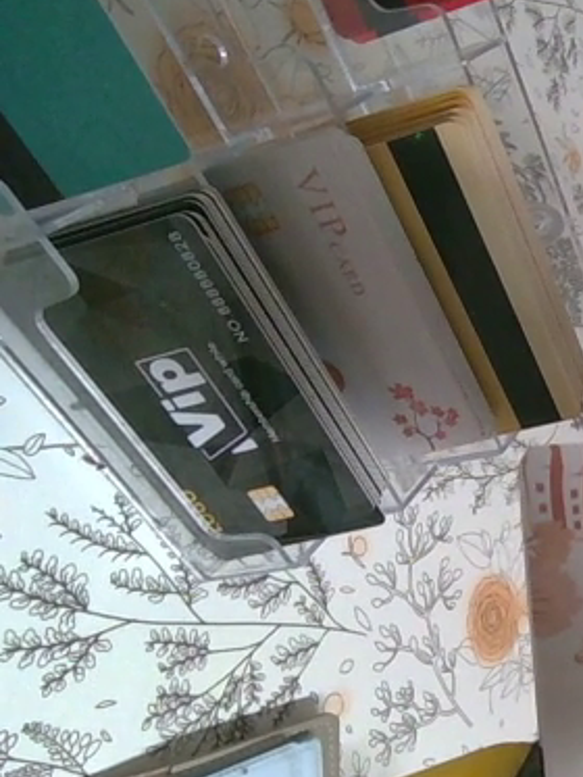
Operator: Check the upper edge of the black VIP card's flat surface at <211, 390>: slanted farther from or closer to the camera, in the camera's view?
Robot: Closer.
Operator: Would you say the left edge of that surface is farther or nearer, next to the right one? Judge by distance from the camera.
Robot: Farther.
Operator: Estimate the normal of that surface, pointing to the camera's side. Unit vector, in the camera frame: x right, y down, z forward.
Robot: x=-0.32, y=0.50, z=-0.80
